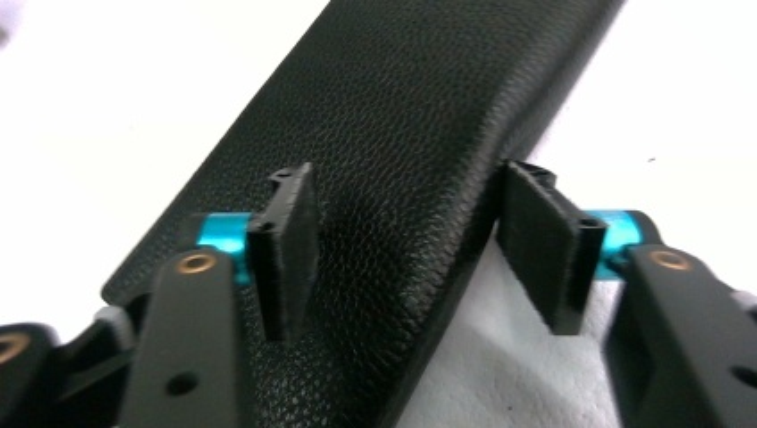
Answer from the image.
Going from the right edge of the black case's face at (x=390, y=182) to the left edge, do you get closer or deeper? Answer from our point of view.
deeper
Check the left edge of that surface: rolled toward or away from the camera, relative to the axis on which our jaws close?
away
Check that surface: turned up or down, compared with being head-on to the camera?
up
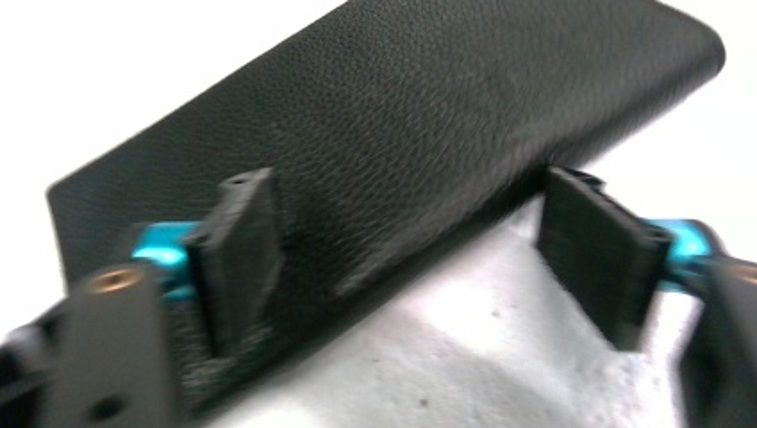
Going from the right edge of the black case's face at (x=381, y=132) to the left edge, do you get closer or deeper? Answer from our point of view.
deeper
